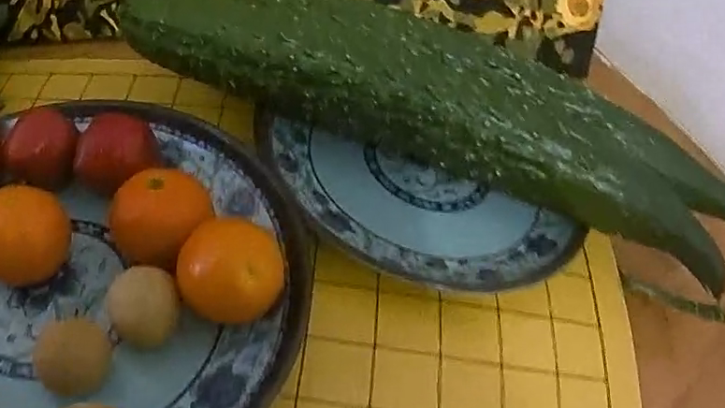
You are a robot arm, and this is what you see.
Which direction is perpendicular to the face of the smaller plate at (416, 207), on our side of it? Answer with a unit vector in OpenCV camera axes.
[0.16, -0.69, -0.71]

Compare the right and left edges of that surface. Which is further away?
right

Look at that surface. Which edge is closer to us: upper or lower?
lower

